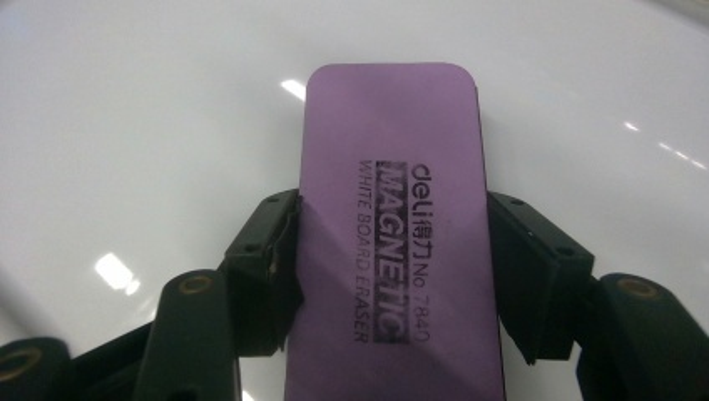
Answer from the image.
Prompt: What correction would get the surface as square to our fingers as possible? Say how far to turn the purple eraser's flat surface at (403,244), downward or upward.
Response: Turn it 33 degrees downward.

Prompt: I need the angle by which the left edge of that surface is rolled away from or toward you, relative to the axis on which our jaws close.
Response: 3 degrees away from me.

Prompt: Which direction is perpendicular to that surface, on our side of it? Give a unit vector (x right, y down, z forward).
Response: [-0.05, -0.25, -0.97]

